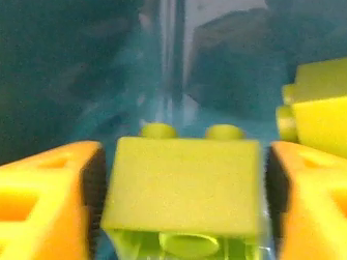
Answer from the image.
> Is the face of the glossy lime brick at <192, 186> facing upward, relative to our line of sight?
yes
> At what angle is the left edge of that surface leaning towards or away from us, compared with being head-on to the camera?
4° away from us
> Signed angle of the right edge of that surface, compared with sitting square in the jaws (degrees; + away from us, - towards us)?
-5
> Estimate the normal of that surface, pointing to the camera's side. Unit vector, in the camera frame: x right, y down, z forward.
[-0.11, -0.41, -0.91]
